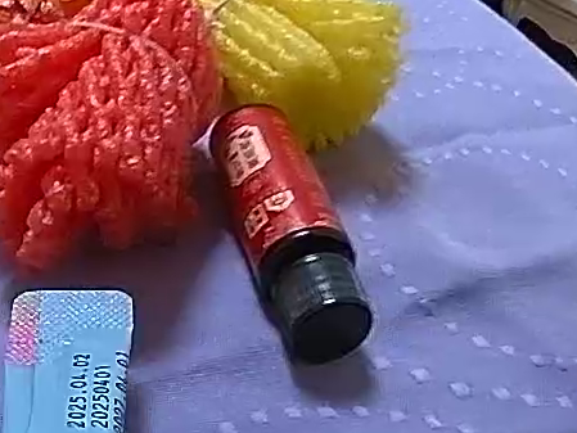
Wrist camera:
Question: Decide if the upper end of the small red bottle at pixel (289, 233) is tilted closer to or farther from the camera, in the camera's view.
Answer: farther

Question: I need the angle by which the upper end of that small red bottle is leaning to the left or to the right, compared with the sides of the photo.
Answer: left by 22°

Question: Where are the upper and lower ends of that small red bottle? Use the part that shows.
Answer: (237, 109) and (336, 359)

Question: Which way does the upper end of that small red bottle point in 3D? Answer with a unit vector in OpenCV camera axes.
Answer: [-0.29, -0.72, 0.63]

